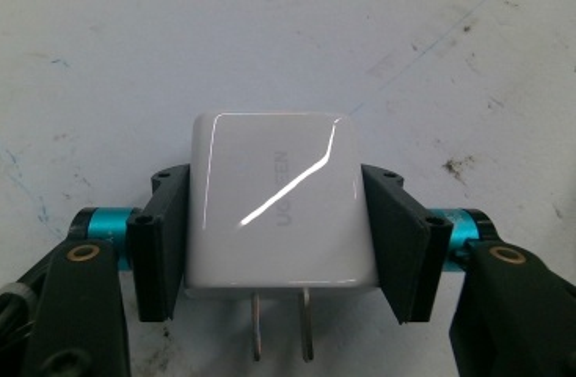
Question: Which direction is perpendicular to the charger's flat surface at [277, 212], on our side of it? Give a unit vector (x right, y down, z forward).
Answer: [0.15, -0.35, -0.93]

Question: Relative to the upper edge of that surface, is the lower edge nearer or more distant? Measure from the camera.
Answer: Nearer

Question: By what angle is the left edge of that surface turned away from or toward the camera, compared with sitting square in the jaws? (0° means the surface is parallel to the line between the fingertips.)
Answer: Toward by 2°

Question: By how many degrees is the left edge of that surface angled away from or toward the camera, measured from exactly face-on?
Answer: Toward by 7°

